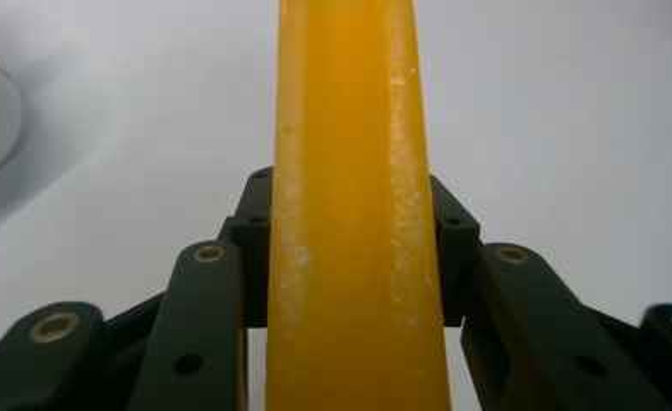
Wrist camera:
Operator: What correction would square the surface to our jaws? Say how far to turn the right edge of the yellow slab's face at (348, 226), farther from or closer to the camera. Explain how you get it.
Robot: Normal (right, down, forward): (0.04, -0.26, -0.96)
Line between the fingertips: (1.00, 0.00, 0.05)
Result: turn it farther from the camera by 1°
